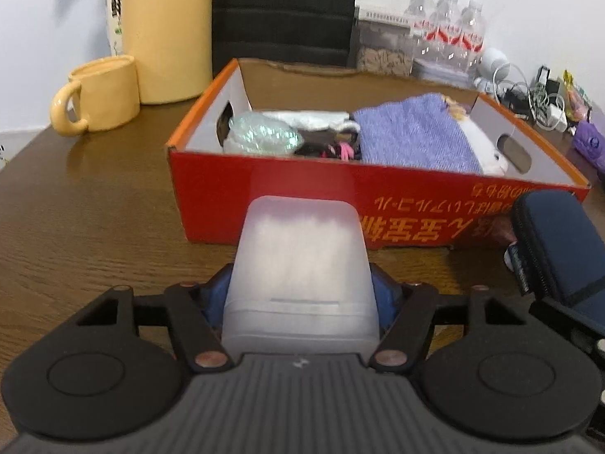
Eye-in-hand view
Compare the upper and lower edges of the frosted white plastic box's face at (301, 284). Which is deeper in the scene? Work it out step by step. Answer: Normal (right, down, forward): [0.08, -0.77, -0.64]
Result: upper
